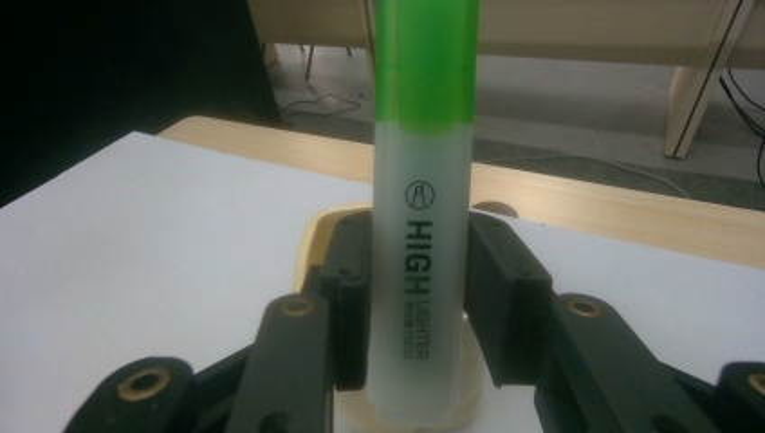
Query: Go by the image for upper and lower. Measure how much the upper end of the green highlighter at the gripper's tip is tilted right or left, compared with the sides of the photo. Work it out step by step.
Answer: Ends: upper [428, 0]; lower [414, 426]
Result: 2 deg right
